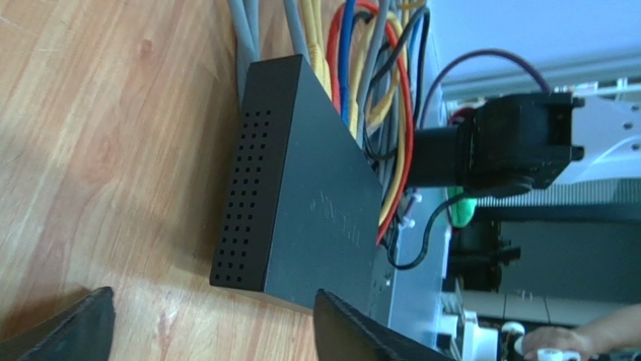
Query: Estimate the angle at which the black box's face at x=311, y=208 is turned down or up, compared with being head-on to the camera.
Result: Down by 4 degrees.
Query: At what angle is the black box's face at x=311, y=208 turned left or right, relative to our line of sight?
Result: Right by 69 degrees.
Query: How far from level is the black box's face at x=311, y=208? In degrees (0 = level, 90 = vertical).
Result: 2 degrees.
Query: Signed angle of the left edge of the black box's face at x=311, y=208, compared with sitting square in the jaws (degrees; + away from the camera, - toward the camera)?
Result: -56
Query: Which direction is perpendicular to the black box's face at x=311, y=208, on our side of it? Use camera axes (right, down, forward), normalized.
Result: (0.94, 0.00, -0.35)
